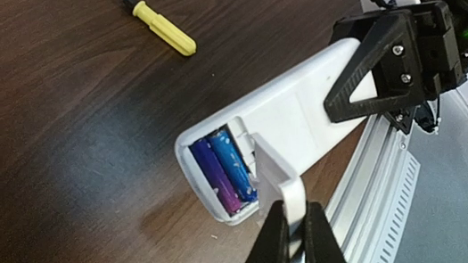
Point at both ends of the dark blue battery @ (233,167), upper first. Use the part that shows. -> (216,132) and (252,202)
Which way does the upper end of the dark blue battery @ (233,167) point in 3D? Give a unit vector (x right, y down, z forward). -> [-0.40, -0.87, -0.31]
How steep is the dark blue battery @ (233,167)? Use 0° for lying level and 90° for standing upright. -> 23°
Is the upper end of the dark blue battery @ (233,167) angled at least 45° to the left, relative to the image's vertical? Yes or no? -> No
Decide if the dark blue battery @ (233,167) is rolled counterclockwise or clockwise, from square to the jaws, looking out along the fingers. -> Counterclockwise
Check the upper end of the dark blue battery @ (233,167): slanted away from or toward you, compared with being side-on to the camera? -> Toward me
